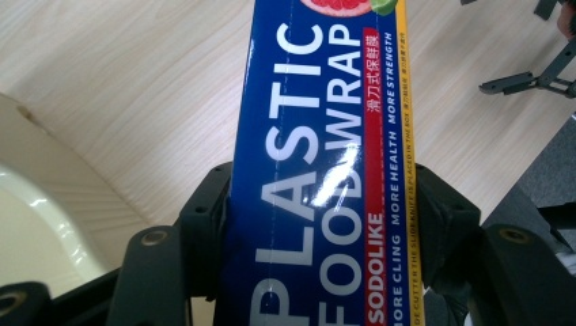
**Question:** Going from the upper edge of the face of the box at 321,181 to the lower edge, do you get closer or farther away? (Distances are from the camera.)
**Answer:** closer

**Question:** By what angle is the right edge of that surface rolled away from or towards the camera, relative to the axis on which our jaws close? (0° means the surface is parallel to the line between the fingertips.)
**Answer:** 1° away from the camera

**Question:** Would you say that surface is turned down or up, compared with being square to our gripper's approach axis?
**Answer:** up

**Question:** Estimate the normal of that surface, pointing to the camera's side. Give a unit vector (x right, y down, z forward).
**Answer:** [0.02, -0.28, -0.96]

